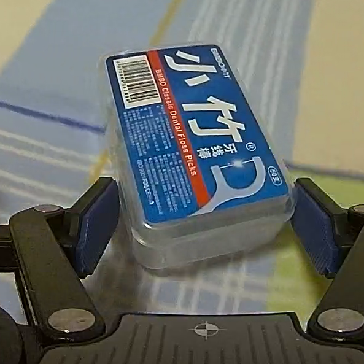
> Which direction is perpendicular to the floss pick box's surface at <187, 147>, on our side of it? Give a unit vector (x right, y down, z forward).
(0.04, -0.48, -0.88)
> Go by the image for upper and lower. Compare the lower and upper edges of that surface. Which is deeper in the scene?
The upper edge.
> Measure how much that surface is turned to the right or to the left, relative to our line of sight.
To the right by 4°.
